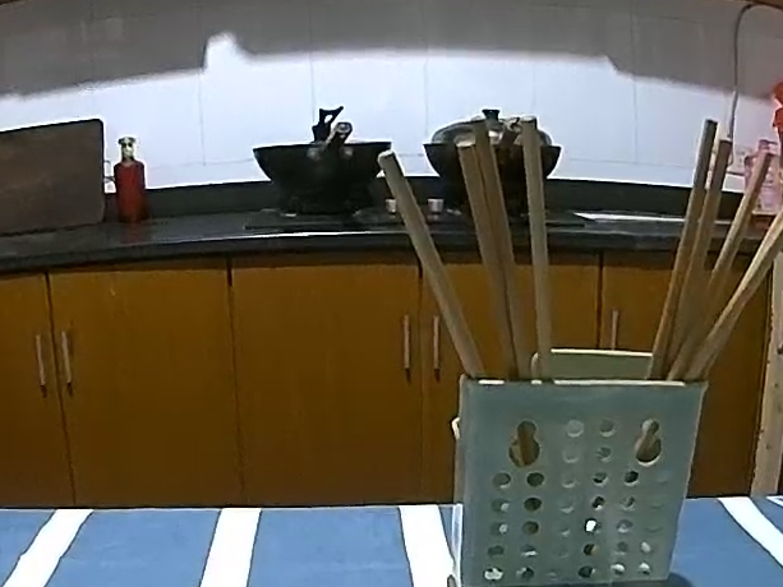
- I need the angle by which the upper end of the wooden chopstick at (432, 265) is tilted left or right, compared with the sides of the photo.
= 22 degrees left
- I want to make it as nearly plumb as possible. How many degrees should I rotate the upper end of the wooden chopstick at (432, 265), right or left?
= turn it 22 degrees right
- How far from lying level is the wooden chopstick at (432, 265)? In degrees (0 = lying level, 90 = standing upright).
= 61 degrees
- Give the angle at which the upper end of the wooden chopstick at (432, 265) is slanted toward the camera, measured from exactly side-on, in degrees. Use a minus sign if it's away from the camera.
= 26
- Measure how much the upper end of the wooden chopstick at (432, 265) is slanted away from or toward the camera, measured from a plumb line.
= 21 degrees toward the camera
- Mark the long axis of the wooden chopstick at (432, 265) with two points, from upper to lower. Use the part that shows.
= (384, 152) and (478, 379)
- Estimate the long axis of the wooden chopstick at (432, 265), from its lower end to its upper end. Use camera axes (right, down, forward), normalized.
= [-0.36, -0.82, -0.43]
